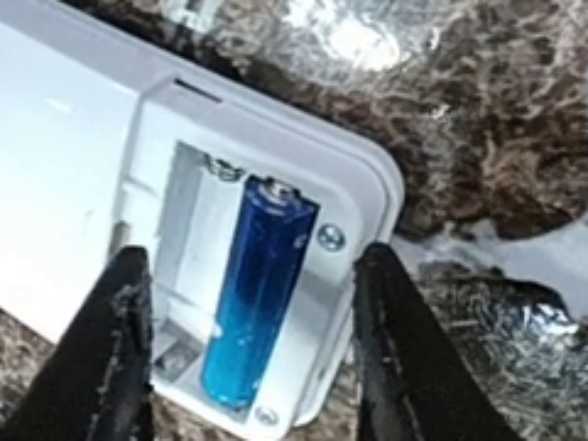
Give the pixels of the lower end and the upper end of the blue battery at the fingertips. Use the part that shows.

x=221, y=408 and x=287, y=183

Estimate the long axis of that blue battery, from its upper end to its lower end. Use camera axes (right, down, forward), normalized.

(-0.23, 0.82, 0.52)

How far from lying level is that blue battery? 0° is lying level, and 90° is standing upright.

0 degrees

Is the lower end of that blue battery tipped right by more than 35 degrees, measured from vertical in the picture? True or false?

false

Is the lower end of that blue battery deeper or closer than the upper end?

deeper

